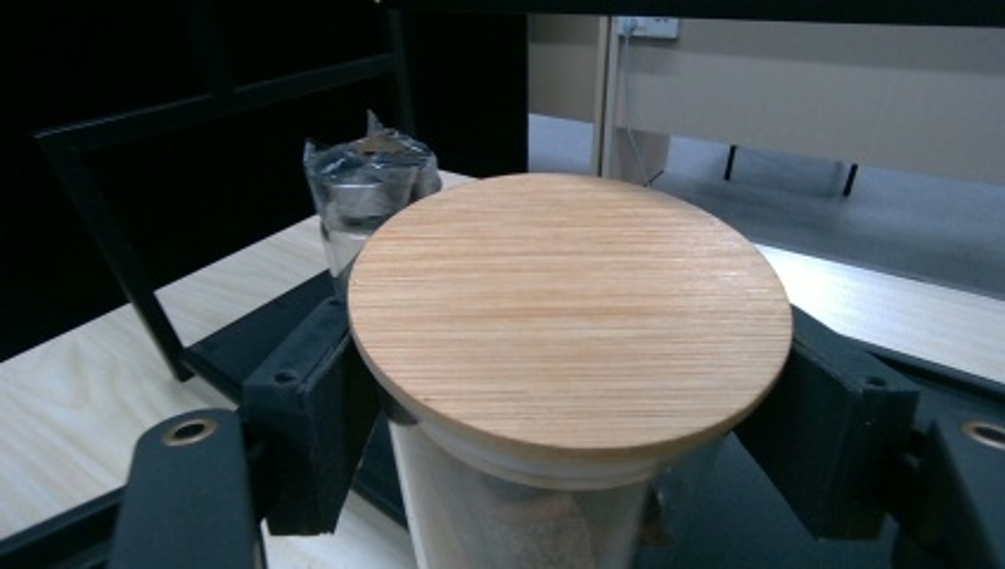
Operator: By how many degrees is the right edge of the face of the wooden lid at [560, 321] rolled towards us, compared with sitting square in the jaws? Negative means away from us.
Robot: -1
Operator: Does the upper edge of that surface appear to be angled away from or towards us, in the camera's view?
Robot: away from us
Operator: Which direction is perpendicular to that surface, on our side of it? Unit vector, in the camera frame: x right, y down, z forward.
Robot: (0.02, -0.76, -0.65)
